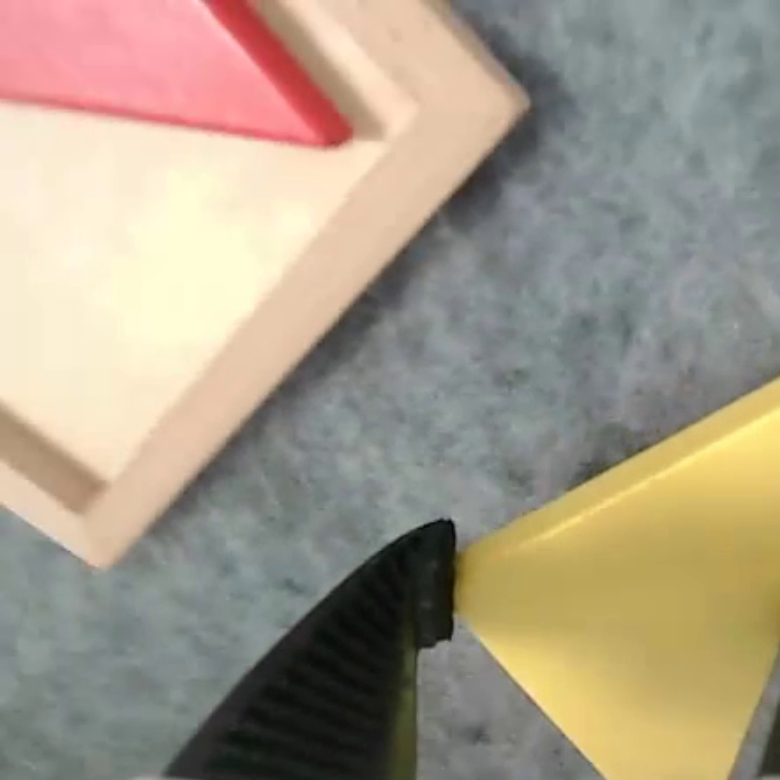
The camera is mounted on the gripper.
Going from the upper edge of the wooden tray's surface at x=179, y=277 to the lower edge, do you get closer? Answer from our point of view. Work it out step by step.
Normal (right, down, forward): [-0.28, 0.47, -0.84]
Result: no
